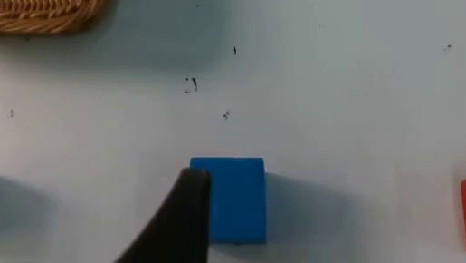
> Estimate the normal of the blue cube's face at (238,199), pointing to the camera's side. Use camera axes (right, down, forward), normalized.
x=-0.09, y=-0.29, z=-0.95
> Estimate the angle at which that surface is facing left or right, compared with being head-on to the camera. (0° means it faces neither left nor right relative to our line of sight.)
5° left
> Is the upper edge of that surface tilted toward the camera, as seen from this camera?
no
